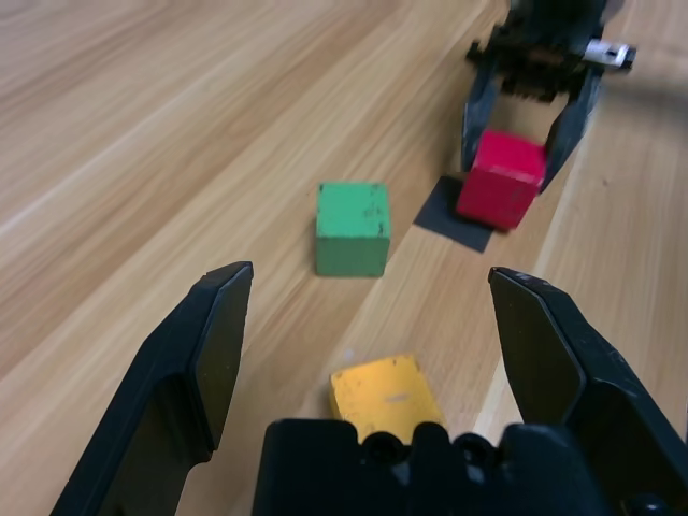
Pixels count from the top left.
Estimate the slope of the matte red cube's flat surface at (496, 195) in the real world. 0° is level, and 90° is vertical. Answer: 90 deg
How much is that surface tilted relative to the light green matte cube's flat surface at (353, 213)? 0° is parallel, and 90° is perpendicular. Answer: 89 deg
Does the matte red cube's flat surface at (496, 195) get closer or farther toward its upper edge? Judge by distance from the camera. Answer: Closer
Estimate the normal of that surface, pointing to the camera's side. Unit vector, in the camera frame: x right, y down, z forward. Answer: [-0.41, 0.73, -0.55]
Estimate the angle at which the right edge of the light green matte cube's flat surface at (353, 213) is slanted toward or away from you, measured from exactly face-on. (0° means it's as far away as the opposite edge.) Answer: Away from me by 3 deg
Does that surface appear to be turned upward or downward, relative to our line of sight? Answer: Upward
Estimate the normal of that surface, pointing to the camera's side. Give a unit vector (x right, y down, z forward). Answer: [0.02, -0.57, -0.82]
